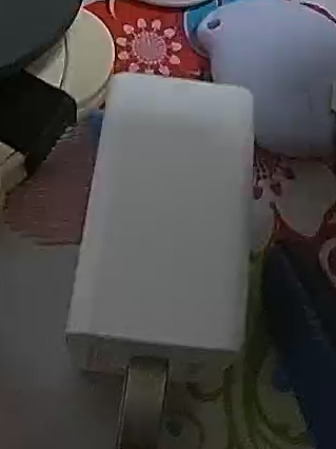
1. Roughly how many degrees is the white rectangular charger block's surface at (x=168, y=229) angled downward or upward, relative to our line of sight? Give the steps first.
Normal (right, down, forward): [0.09, -0.35, -0.93]
Result: Upward by 20 degrees
